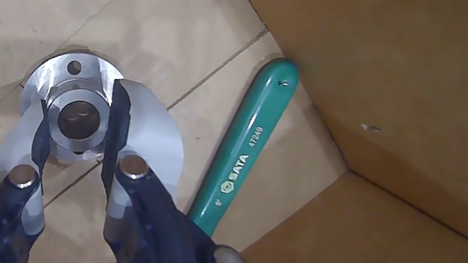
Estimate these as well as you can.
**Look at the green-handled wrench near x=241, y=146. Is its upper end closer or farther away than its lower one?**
Closer

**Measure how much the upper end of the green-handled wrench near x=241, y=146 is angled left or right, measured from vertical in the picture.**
28 degrees right

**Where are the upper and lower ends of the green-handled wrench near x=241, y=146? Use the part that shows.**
x=287, y=59 and x=197, y=227

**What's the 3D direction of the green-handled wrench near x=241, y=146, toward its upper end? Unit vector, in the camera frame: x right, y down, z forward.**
x=0.44, y=-0.89, z=-0.13

